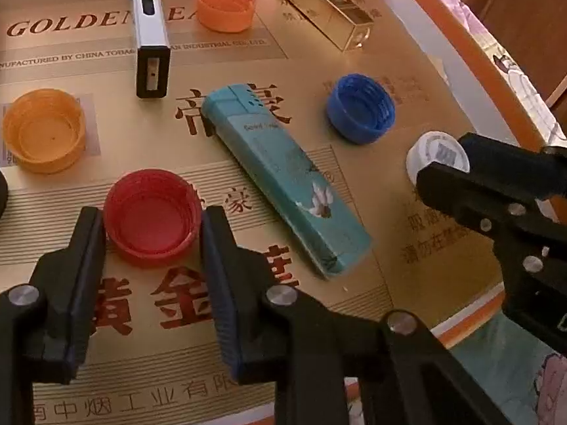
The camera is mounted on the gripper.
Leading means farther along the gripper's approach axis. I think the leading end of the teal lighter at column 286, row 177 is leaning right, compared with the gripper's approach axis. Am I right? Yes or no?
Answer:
no
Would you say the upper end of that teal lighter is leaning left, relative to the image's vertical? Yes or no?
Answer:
yes
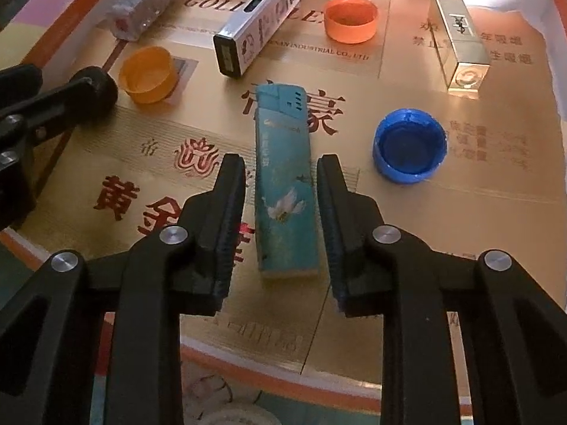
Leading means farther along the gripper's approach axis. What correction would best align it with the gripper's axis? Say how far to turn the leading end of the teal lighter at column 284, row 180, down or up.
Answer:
turn it 37 degrees down
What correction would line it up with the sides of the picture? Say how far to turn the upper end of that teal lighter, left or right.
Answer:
turn it 1 degree right
